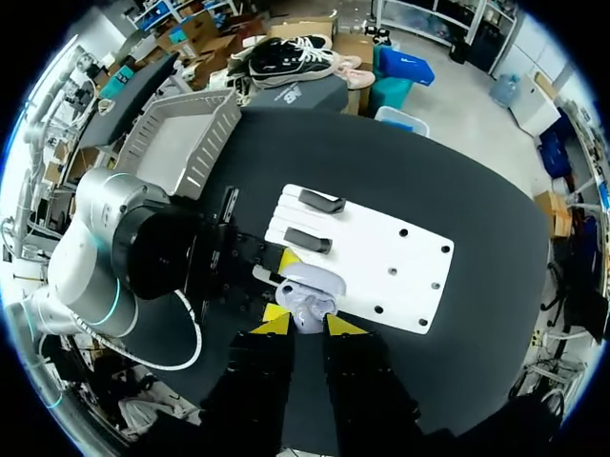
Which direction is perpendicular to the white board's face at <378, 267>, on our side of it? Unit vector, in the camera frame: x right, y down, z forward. [-0.14, -0.20, -0.97]
